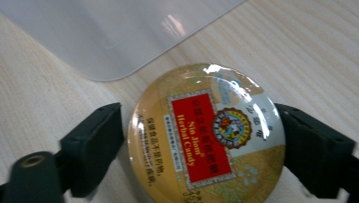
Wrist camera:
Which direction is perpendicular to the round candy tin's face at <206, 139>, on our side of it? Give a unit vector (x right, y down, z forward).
(0.01, -0.24, -0.97)
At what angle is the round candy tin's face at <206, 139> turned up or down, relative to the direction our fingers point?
32° up
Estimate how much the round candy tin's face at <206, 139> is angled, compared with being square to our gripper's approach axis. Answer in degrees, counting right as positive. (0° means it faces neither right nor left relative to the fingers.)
0
